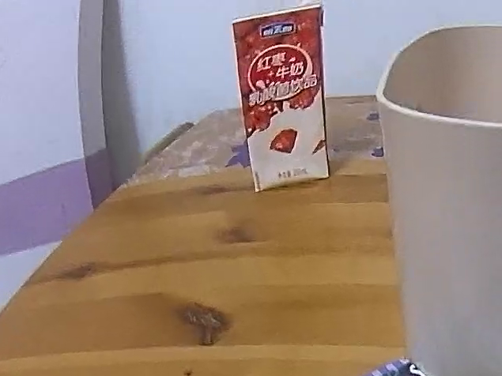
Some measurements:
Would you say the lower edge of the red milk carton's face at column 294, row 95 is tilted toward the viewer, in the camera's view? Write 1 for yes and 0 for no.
0
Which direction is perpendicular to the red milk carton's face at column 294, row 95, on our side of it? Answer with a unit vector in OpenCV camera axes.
x=-0.03, y=0.38, z=-0.92
